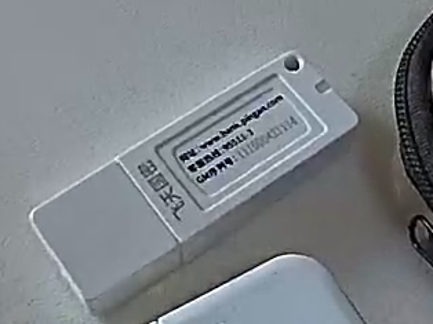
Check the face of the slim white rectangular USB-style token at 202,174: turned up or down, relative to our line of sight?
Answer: up
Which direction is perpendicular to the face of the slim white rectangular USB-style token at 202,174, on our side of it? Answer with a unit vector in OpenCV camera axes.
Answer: x=0.00, y=-0.46, z=-0.89
